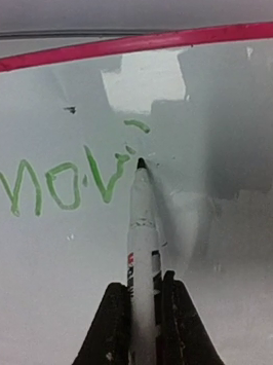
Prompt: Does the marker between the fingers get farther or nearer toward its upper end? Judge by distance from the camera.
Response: Farther.

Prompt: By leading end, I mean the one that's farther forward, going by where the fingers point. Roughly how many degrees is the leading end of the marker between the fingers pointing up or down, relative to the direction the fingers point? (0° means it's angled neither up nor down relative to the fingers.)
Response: 5° down.

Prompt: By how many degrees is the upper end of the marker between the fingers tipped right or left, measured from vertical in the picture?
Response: 1° left.

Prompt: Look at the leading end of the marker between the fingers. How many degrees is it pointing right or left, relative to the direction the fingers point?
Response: 1° left.

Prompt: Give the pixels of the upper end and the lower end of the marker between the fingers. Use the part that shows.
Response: x=142, y=158 and x=146, y=364

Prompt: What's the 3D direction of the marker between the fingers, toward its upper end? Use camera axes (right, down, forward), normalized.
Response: (0.00, -0.52, 0.85)

